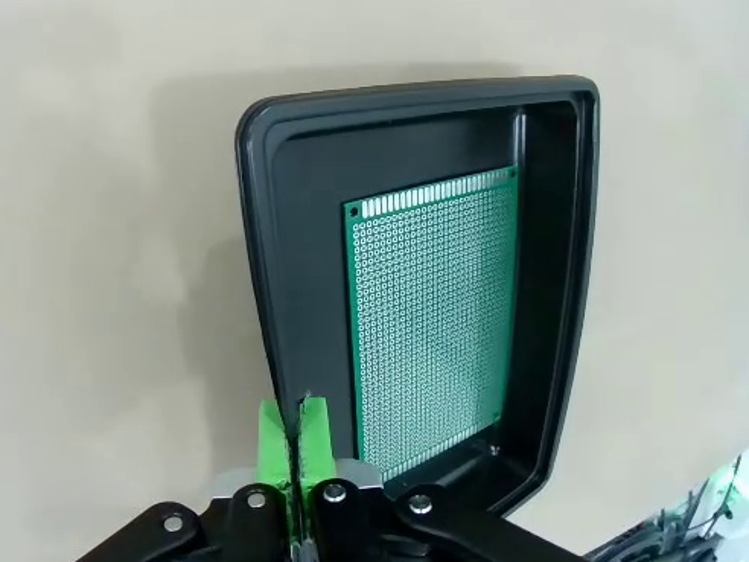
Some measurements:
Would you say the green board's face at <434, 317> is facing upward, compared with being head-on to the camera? No
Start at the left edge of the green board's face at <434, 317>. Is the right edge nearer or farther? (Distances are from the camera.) Farther
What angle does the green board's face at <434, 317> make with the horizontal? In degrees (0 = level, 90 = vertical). 12 deg
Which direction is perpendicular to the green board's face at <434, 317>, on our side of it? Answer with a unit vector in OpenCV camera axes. [0.56, 0.33, -0.76]
